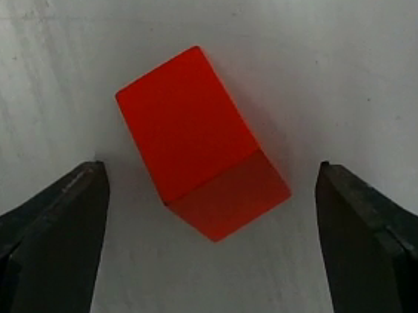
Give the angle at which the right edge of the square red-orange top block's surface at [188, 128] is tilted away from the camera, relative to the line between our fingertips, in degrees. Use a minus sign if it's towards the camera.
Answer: -16
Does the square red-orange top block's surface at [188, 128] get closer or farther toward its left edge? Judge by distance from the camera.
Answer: Farther.
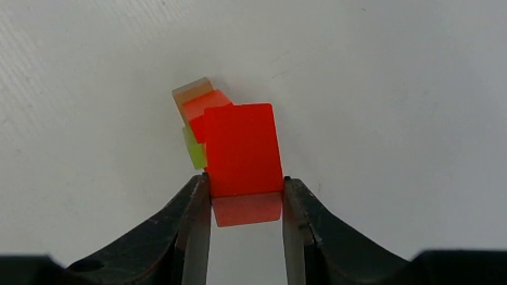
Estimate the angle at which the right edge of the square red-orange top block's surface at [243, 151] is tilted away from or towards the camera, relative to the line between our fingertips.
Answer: 6 degrees away.
